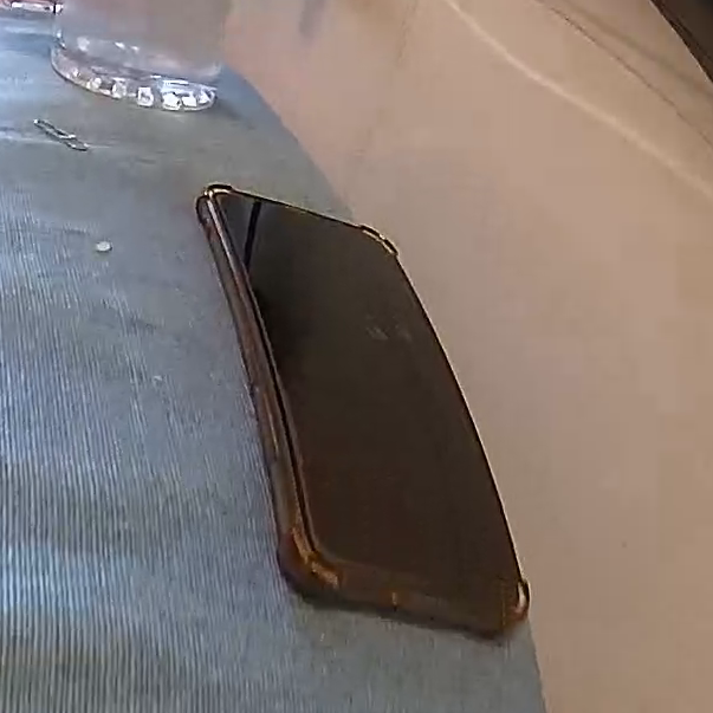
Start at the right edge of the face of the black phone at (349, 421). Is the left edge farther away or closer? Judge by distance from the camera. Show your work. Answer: Normal (right, down, forward): [0.45, -0.70, -0.56]
Result: closer
